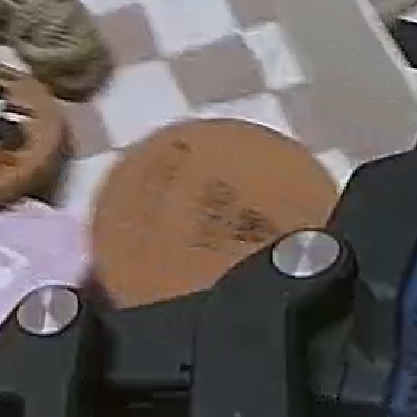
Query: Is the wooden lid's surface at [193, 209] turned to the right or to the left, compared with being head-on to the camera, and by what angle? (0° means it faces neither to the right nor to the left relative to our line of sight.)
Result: left by 11 degrees
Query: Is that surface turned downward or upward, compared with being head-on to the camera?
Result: up
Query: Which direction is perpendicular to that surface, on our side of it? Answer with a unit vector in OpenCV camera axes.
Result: [-0.15, -0.53, -0.84]
